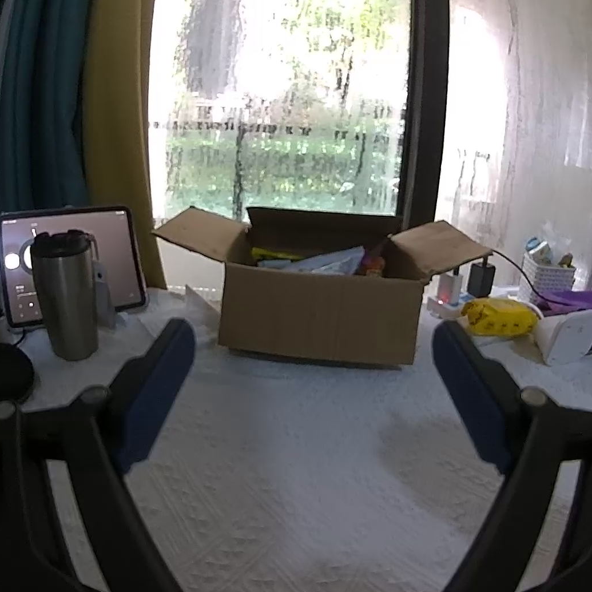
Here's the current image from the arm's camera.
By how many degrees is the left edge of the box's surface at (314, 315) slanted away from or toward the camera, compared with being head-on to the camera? Toward the camera by 4°
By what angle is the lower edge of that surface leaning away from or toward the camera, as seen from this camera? Away from the camera by 10°
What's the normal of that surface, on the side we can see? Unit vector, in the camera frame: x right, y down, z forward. [0.01, 0.12, -0.99]
